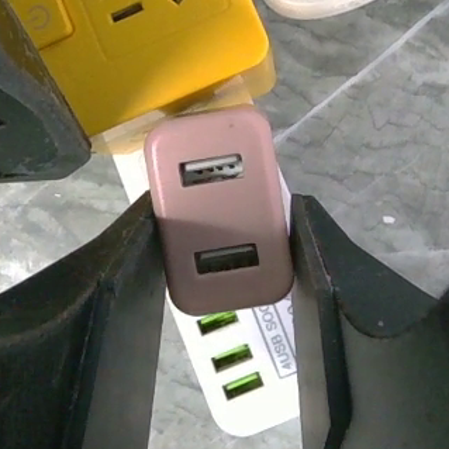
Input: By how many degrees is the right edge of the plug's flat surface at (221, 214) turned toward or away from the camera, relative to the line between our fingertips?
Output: 0°.
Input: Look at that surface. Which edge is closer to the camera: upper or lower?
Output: The upper edge.
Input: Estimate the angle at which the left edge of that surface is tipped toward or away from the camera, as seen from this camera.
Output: 4° away from the camera.
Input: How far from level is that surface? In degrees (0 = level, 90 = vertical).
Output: 5°.
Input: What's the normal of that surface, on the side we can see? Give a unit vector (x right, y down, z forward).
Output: x=-0.06, y=0.16, z=-0.98
